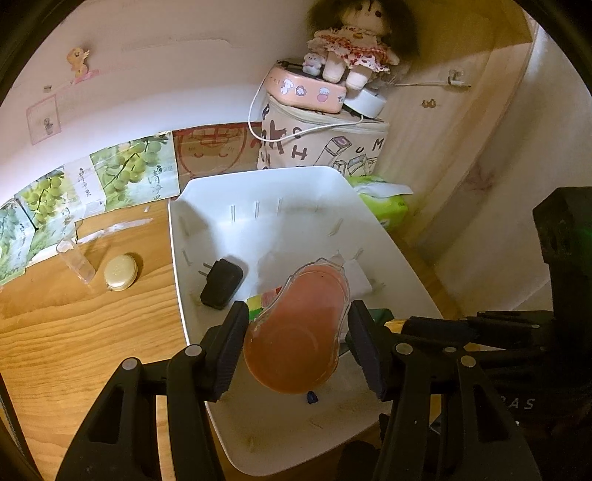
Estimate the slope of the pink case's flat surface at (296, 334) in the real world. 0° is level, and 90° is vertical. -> 17 degrees
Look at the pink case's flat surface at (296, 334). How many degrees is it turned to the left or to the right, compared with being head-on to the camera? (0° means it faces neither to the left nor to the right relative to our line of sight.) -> 3 degrees right
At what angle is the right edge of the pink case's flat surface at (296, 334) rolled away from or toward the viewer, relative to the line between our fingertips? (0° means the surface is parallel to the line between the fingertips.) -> 2 degrees away
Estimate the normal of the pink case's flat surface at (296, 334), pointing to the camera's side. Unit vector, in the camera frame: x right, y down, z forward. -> x=0.04, y=-0.41, z=-0.91
